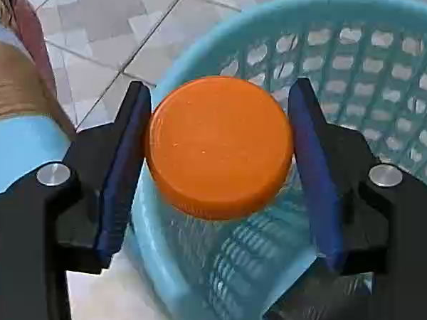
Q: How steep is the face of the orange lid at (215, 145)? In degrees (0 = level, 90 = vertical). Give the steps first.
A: Normal (right, down, forward): x=-0.02, y=-0.32, z=-0.95
Up: x=0.03, y=-0.52, z=-0.85
Result: 13 deg
